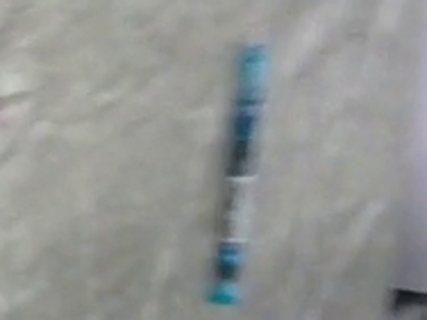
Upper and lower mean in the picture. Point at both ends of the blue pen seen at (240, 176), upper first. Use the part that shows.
(256, 44) and (225, 304)
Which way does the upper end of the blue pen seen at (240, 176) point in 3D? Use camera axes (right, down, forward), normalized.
x=0.07, y=-1.00, z=-0.06
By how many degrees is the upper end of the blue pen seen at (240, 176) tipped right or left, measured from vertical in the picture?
7° right
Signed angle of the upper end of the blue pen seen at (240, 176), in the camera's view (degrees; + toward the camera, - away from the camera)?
5
